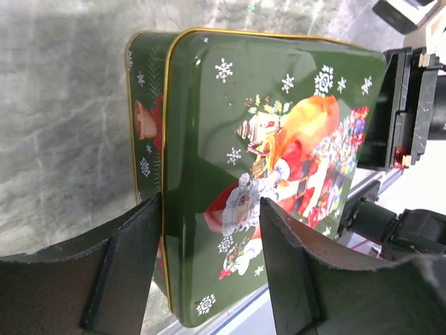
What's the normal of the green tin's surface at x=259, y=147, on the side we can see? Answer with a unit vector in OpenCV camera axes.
(0.61, 0.35, -0.71)

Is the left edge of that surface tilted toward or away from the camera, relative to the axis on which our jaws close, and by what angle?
Toward by 38 degrees.

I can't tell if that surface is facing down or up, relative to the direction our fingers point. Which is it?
Up.

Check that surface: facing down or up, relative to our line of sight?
Down.

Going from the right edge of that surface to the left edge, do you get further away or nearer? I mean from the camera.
Nearer.

